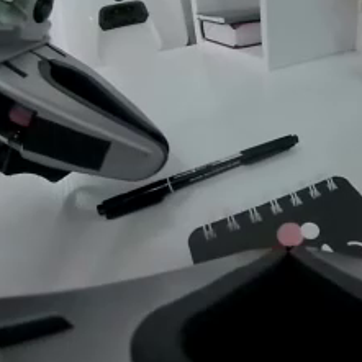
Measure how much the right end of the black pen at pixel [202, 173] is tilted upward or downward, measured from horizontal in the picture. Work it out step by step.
Ends: right [297, 137]; left [98, 212]
Result: 20° up.
